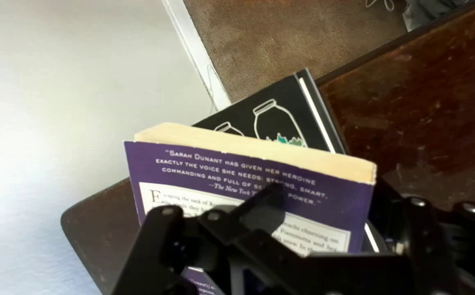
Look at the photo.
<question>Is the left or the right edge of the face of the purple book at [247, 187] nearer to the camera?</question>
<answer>right</answer>
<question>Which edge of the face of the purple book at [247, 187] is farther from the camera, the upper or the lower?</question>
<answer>lower</answer>
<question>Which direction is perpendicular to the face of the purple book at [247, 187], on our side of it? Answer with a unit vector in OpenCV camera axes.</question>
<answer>(-0.41, 0.34, -0.85)</answer>
